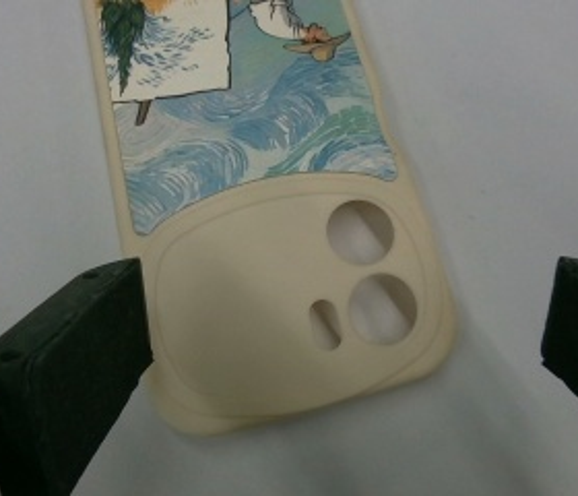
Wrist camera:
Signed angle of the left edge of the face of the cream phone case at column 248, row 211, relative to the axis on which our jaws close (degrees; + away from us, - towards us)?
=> -2
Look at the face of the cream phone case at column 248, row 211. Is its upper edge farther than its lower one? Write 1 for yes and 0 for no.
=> 1
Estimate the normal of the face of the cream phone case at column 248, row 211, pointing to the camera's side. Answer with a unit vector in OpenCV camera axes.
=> x=0.00, y=-0.27, z=-0.96
